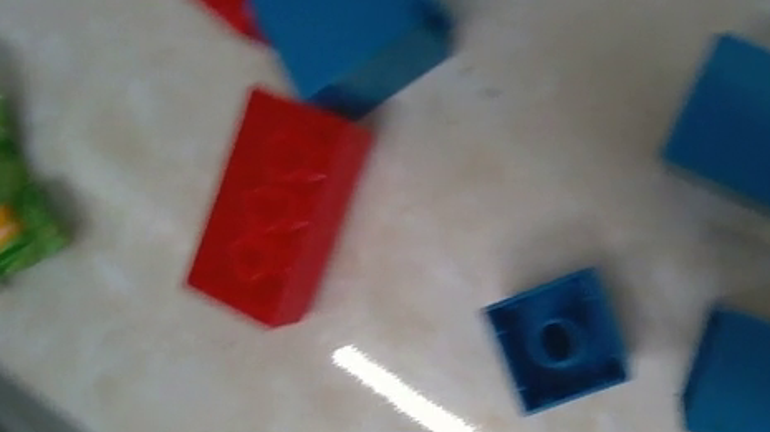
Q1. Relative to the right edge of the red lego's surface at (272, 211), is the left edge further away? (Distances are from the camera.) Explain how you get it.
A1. Normal (right, down, forward): [-0.39, -0.02, -0.92]
Result: Yes.

